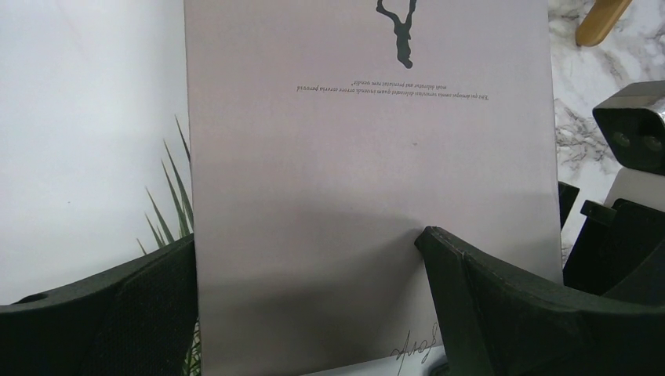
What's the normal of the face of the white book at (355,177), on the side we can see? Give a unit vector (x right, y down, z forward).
(0.29, -0.06, -0.96)

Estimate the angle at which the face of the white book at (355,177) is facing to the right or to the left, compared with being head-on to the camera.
Right by 21°.

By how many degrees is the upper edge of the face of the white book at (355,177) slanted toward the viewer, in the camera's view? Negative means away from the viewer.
-5

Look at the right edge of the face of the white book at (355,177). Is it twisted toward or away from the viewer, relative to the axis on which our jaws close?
Away.

